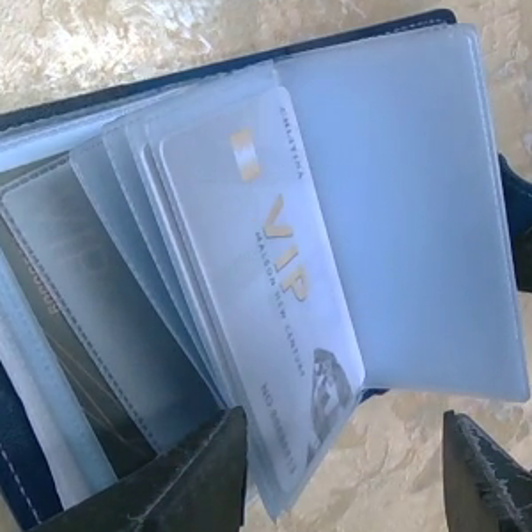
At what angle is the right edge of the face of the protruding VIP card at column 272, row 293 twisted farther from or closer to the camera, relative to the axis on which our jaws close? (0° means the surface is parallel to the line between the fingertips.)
60° farther from the camera.
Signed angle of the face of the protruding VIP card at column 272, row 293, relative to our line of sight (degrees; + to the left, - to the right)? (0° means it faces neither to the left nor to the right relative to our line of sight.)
-52
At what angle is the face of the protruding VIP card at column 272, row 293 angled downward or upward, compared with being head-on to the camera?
2° upward.
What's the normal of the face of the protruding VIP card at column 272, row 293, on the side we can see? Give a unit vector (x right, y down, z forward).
x=0.79, y=-0.04, z=-0.62
